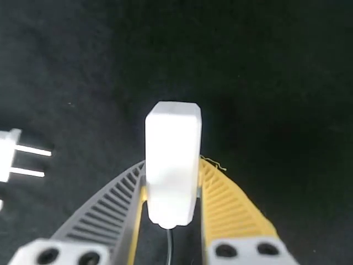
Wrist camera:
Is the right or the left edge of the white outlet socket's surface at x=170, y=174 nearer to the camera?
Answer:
right
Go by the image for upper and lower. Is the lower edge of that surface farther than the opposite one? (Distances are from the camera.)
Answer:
yes
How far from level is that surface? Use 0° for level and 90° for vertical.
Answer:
6°
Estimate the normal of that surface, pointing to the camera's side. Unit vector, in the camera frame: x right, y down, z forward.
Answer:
[-0.10, 0.41, -0.91]
